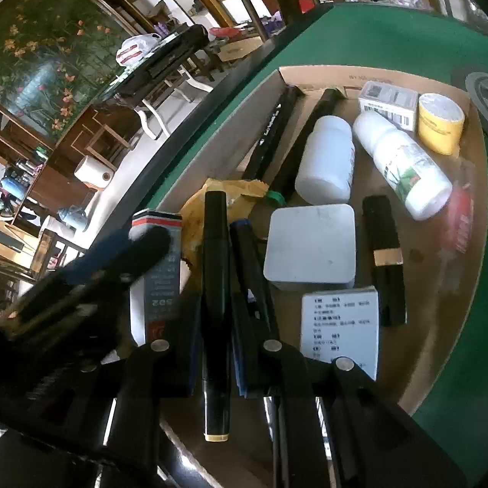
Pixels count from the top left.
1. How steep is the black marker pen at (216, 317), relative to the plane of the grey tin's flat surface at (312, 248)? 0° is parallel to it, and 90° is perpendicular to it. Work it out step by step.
Ends: upper (214, 190); lower (218, 441)
Axis, lower to upper (right, down, forward): (-0.07, -0.91, 0.40)
Other normal: (-0.40, -0.42, -0.81)
Result: 5°
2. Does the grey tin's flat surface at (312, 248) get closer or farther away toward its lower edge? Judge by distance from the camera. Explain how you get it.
Normal (right, down, forward): (-0.40, -0.42, -0.81)
Result: closer
